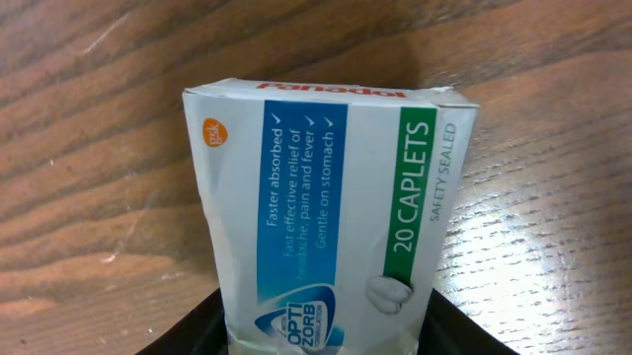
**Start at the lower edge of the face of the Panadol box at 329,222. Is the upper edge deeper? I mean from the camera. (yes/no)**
No

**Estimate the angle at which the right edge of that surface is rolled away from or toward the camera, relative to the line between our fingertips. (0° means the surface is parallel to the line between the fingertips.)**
Toward by 4 degrees

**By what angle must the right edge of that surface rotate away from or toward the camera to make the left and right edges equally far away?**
Turn it away from the camera by 2 degrees

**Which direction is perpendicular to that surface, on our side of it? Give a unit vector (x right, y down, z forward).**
x=-0.08, y=0.28, z=-0.96

